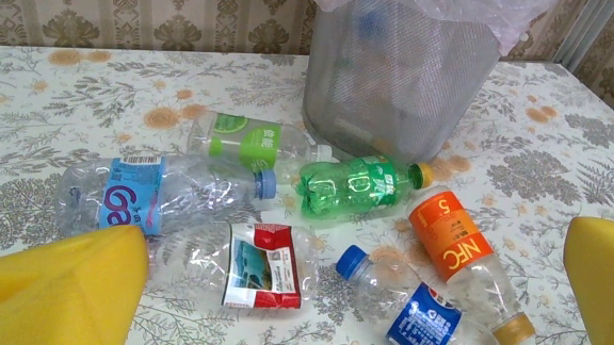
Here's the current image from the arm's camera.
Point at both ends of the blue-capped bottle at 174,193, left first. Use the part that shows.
56,193 and 275,192
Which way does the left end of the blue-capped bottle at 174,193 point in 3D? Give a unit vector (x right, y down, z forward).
x=-0.90, y=-0.02, z=-0.45
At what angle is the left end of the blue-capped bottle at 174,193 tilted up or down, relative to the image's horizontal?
0°
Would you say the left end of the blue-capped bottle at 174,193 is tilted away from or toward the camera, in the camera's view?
toward
